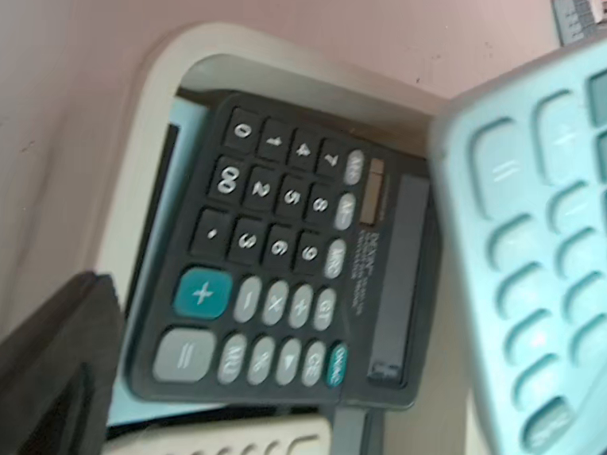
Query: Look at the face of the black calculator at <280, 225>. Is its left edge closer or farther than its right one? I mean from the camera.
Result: closer
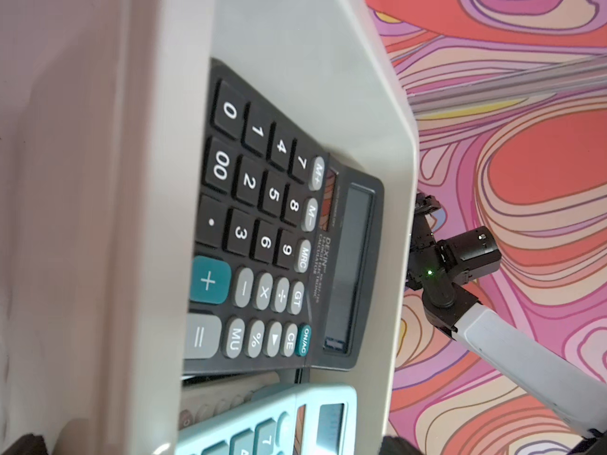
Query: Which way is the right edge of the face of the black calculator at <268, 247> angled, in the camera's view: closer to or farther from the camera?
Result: farther
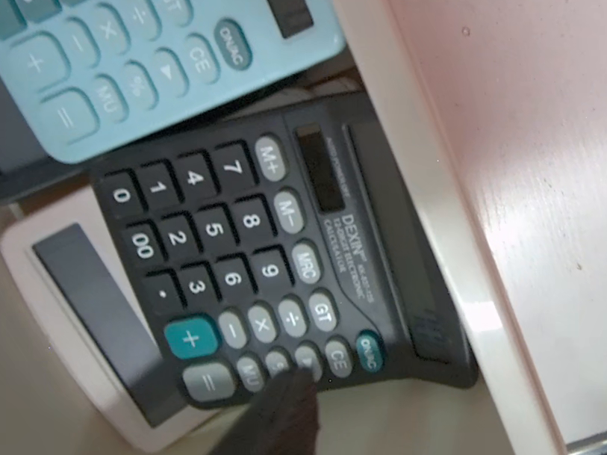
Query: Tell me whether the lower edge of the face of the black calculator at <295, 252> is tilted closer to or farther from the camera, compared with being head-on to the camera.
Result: farther
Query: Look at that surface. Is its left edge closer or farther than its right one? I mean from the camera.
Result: farther
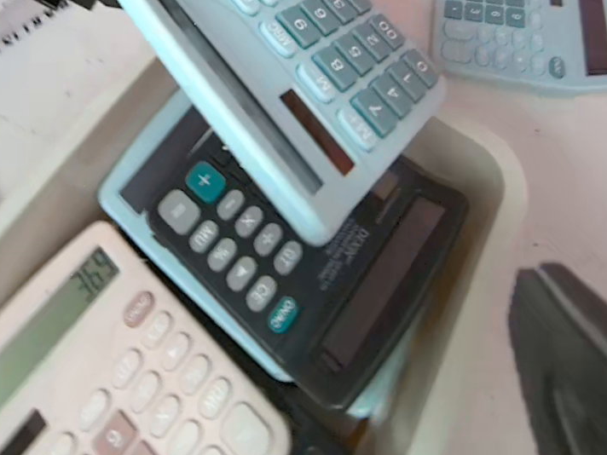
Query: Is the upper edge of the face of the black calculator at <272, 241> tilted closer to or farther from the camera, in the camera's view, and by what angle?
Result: farther by 23 degrees
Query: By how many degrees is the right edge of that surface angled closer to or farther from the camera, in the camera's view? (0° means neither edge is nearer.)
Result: closer by 6 degrees
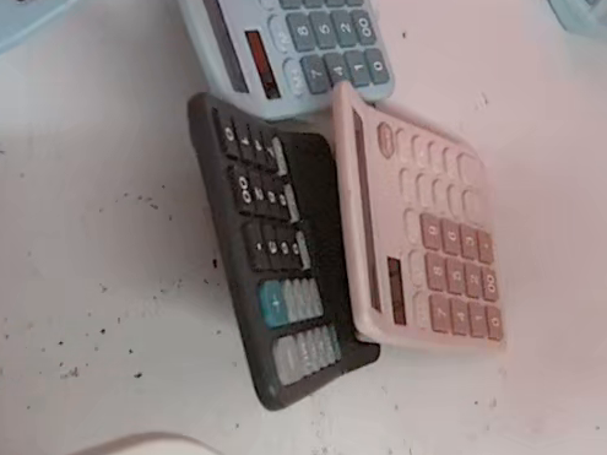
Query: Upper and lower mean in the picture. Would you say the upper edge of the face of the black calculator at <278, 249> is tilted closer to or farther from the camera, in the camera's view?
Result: farther
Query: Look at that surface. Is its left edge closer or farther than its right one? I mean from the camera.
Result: closer
